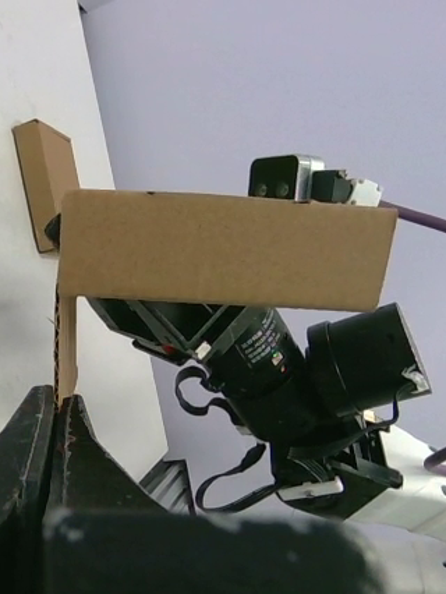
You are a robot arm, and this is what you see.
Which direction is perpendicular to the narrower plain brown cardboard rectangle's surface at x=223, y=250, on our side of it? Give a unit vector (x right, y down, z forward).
x=0.14, y=0.10, z=-0.99
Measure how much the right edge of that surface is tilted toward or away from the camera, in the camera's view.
Away from the camera by 8°.
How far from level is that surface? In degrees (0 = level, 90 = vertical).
74°.
